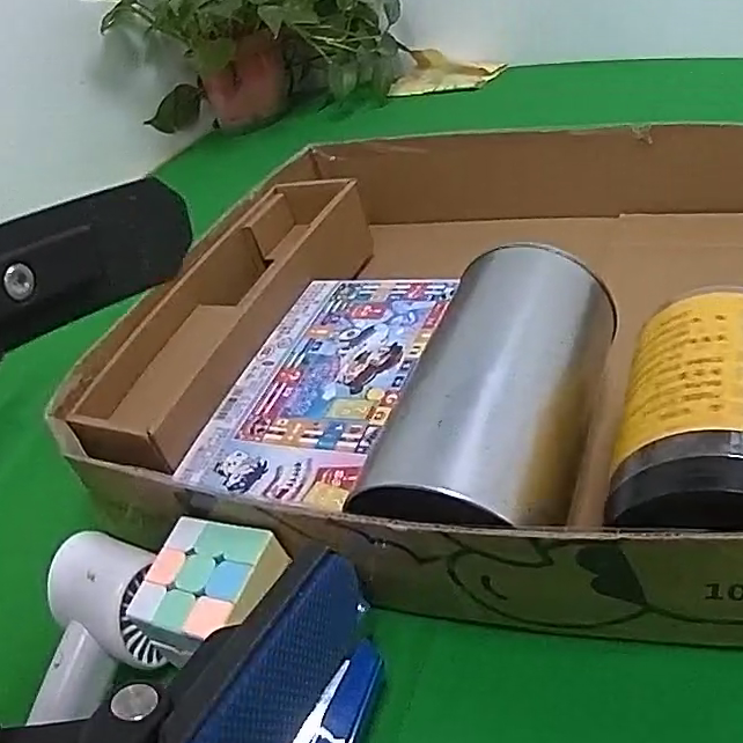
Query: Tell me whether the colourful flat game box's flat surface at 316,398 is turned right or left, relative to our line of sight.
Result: Left
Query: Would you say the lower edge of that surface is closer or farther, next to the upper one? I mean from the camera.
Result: Closer
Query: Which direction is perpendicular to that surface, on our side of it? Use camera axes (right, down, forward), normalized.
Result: (-0.30, -0.76, -0.58)
